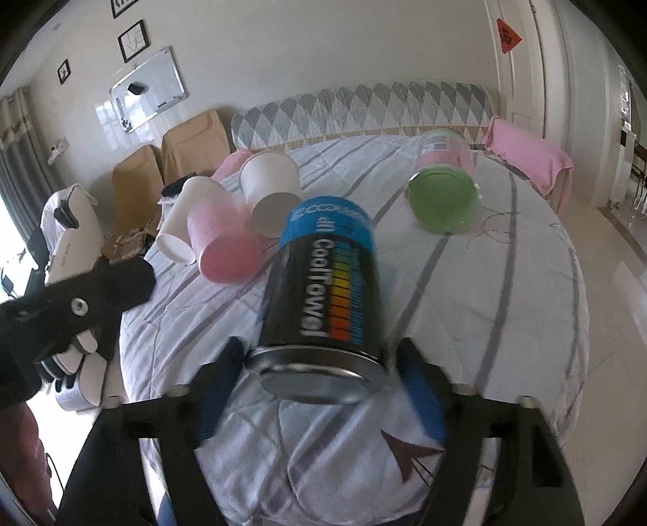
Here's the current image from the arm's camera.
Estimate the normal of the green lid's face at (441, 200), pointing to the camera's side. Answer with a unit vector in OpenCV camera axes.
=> (-0.37, 0.66, -0.66)
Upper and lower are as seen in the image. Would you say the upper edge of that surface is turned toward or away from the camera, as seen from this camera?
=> Toward the camera
